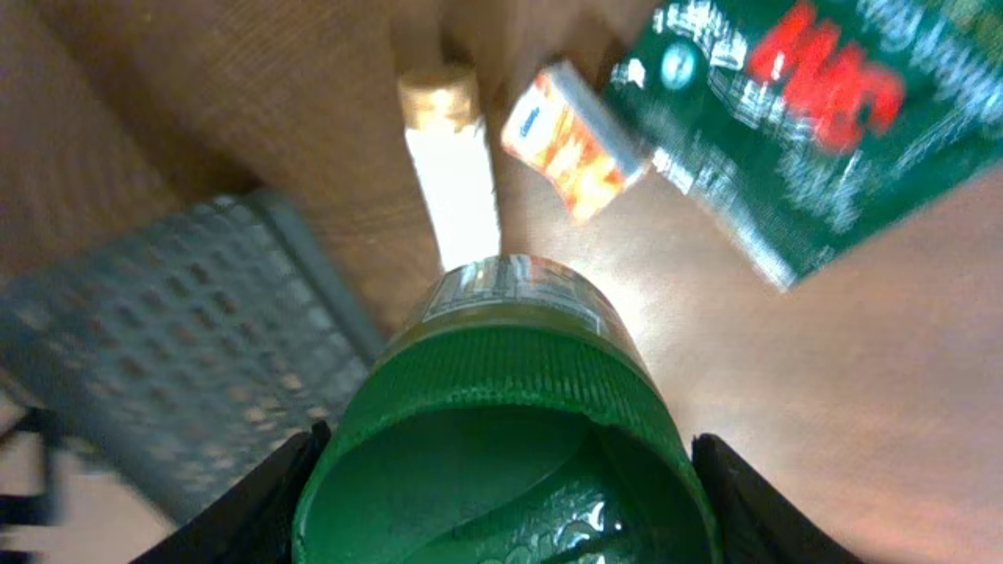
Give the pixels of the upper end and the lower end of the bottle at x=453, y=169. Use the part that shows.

x=430, y=67 and x=476, y=264

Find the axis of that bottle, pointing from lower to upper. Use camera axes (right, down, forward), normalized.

x=-0.14, y=-0.72, z=-0.68

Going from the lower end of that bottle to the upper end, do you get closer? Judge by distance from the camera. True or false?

true

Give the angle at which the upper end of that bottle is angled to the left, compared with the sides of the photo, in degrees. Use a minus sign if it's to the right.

13

